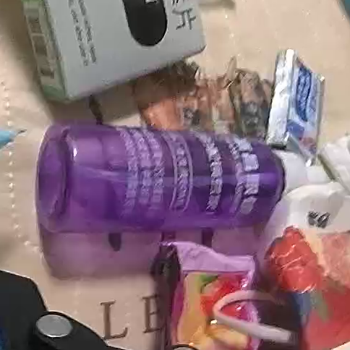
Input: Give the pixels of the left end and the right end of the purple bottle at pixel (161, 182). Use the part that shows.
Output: (37, 174) and (283, 187)
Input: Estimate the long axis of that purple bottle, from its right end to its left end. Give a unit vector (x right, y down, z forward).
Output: [-0.83, -0.06, -0.55]
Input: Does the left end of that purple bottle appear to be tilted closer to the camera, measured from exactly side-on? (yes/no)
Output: Yes
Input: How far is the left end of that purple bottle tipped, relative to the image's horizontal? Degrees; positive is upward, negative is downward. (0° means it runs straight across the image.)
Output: 3
